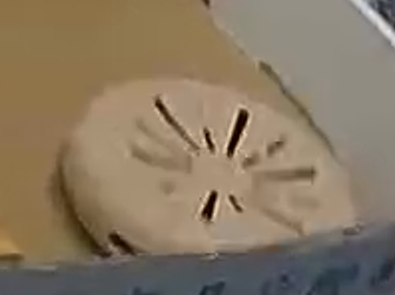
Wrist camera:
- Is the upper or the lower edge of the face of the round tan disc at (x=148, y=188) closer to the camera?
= lower
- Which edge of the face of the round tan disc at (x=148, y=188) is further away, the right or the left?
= right
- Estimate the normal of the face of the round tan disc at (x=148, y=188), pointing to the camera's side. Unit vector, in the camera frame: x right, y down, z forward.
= [0.34, -0.78, -0.53]
